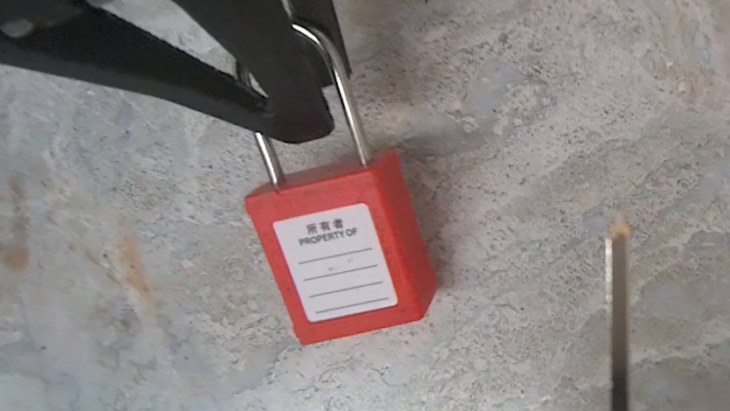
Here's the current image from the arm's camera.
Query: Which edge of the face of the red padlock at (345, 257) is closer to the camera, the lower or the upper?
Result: the upper edge
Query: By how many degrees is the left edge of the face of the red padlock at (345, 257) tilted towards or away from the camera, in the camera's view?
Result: away from the camera by 24 degrees
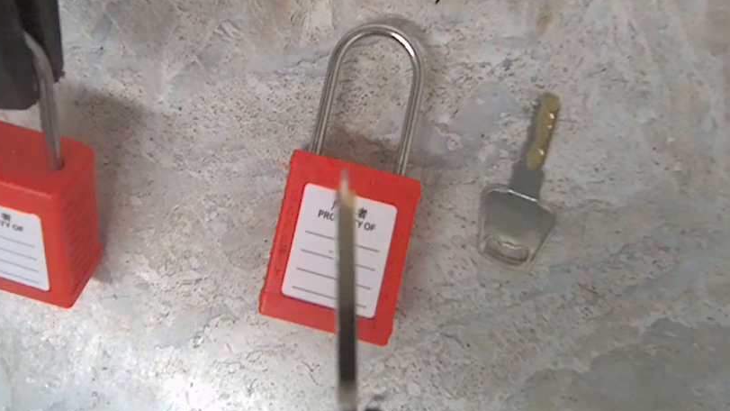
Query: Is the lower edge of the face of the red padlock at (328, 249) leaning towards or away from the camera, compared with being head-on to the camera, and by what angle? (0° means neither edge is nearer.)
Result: away from the camera by 8 degrees
